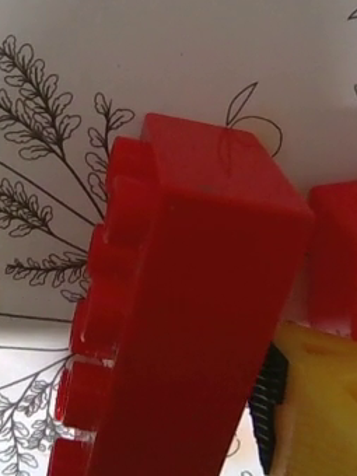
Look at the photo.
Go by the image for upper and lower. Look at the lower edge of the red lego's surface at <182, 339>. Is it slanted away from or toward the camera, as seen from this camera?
away

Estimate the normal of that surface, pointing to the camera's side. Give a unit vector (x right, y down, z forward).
(0.07, 0.51, -0.86)

